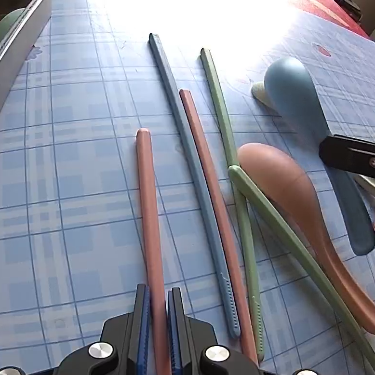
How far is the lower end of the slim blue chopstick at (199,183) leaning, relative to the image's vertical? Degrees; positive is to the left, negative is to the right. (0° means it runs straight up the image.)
-15
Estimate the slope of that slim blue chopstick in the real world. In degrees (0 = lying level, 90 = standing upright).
0 degrees
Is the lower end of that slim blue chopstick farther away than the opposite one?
nope
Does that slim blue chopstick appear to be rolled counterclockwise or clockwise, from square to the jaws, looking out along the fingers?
counterclockwise
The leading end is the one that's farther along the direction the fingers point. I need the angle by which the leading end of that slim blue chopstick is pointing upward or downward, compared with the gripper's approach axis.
upward by 52 degrees
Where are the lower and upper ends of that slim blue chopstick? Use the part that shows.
(236,338) and (152,32)
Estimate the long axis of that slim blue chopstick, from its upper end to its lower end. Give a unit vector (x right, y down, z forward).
(0.22, 0.87, -0.45)
